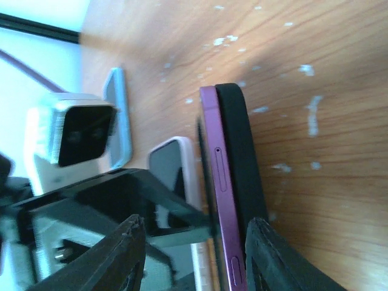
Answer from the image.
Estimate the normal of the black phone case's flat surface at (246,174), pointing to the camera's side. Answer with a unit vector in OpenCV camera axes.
x=0.20, y=-0.26, z=-0.95
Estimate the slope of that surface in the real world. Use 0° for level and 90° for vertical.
68°
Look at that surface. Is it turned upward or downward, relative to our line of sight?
up
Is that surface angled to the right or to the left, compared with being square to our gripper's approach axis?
right
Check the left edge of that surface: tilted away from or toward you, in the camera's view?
toward
